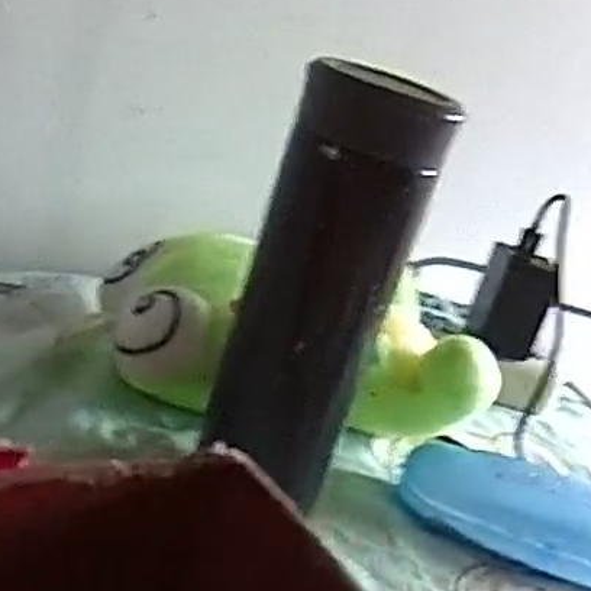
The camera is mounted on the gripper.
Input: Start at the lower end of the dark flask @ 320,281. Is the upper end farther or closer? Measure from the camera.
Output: closer
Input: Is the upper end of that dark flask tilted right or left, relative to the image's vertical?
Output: right
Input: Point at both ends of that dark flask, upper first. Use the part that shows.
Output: 384,71 and 256,494
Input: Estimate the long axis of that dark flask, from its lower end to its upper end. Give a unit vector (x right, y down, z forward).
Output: (0.26, -0.90, -0.35)
